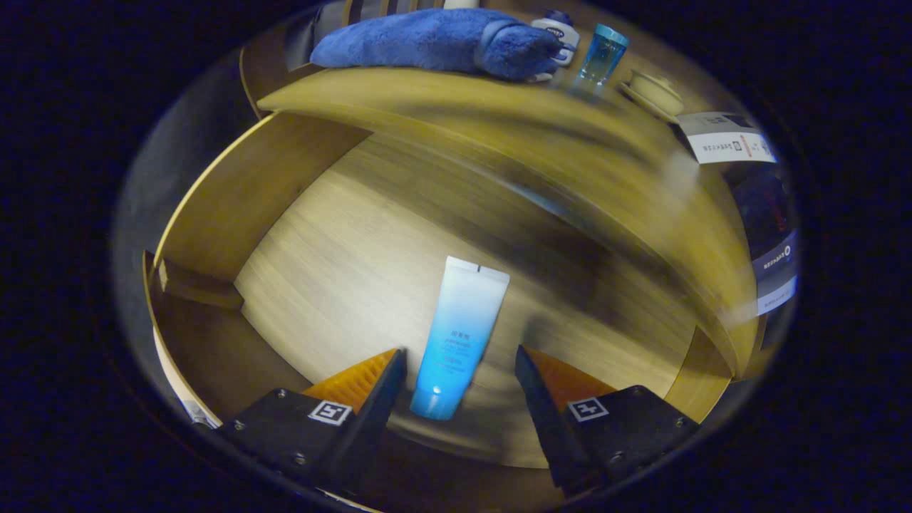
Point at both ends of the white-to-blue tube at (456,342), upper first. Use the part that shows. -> (481,263) and (429,419)
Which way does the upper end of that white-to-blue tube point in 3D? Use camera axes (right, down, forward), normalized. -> (0.28, -0.92, 0.28)
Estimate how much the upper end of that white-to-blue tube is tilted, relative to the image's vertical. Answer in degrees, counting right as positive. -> 19
